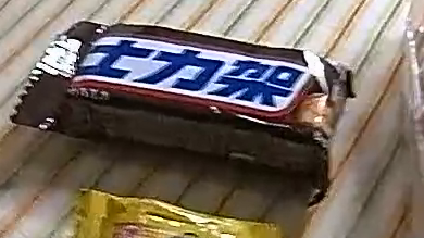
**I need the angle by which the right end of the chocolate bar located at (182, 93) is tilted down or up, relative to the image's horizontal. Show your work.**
Ends: right (348, 124); left (14, 70)
Result: 9° down

